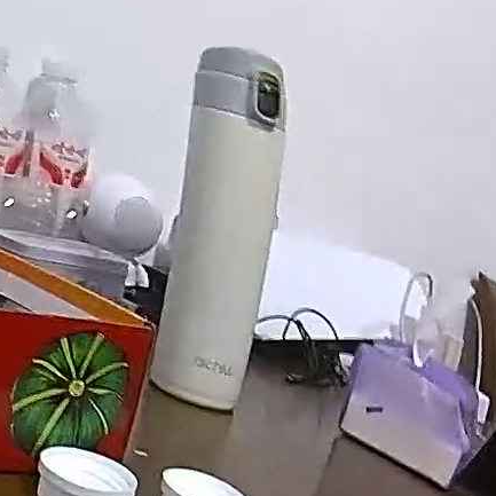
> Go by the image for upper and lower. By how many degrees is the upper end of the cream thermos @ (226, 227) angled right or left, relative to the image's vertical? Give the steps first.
Ends: upper (247, 48); lower (188, 405)
Result: 9 deg right
